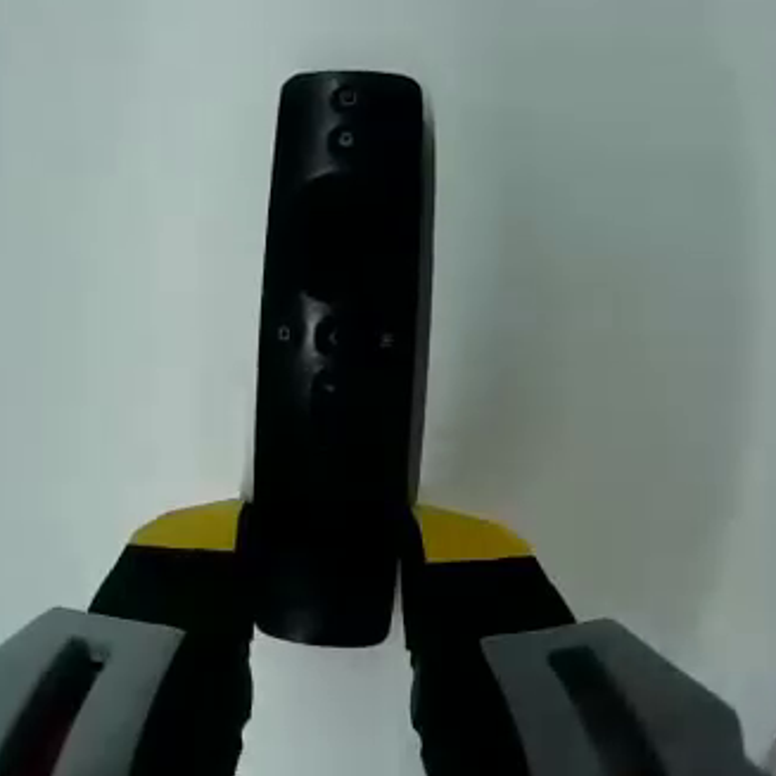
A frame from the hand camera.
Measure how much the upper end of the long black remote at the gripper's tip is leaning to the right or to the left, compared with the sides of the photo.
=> Right by 3 deg
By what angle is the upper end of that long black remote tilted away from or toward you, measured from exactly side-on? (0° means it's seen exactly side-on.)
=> Toward by 3 deg
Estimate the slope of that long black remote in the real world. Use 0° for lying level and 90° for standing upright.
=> 3 deg
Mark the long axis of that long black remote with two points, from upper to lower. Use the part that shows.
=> (353, 71) and (319, 644)
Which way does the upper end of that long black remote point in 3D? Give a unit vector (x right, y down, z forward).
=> (0.05, -1.00, -0.08)
